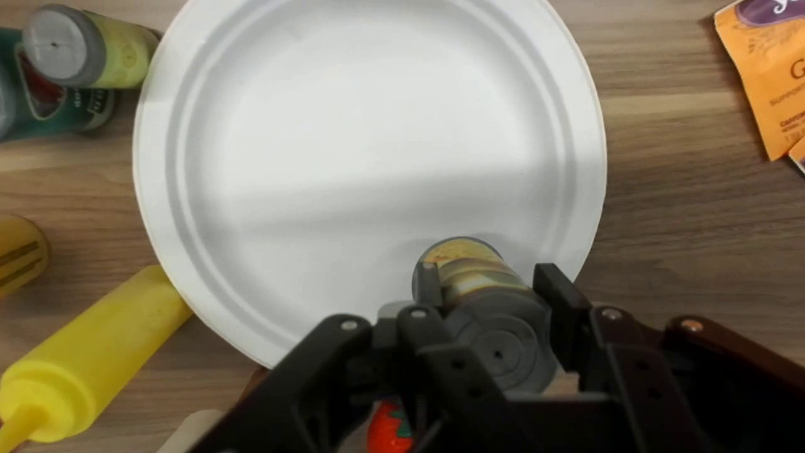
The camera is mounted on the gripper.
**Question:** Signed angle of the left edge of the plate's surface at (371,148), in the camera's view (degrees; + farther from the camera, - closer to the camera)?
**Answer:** 6

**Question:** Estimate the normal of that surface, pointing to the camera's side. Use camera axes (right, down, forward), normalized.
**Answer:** (-0.03, 0.29, -0.96)

